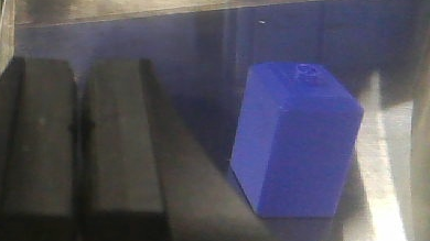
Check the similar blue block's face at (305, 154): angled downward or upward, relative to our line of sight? downward
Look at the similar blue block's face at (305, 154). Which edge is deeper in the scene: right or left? the right edge
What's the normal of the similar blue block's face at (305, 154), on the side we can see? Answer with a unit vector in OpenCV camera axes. [0.23, 0.54, -0.81]
